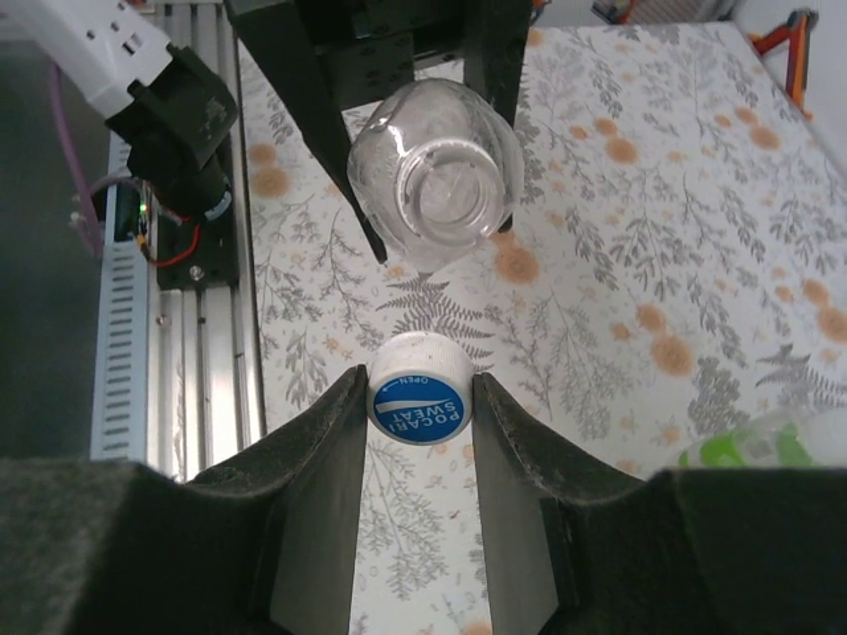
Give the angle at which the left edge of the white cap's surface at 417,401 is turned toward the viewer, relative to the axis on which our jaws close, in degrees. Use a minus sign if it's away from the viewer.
-2
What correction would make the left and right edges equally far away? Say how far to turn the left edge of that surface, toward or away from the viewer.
Turn it toward the viewer by 4°
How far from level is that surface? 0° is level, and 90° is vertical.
55°
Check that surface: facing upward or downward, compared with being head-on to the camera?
Down
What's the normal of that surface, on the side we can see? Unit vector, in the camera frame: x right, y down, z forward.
(-0.05, 0.47, -0.88)
